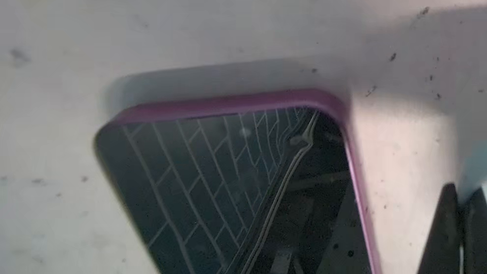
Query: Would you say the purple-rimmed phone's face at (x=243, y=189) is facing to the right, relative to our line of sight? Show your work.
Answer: Normal (right, down, forward): [-0.36, 0.62, -0.70]
Result: Nope.
